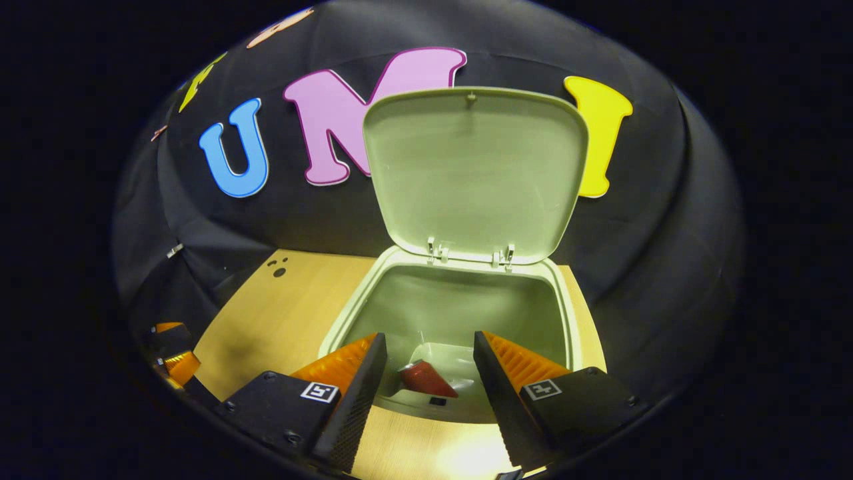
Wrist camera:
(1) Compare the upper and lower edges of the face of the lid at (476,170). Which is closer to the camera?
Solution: The upper edge
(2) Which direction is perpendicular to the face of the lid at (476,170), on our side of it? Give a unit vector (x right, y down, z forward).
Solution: (-0.26, 0.63, -0.73)
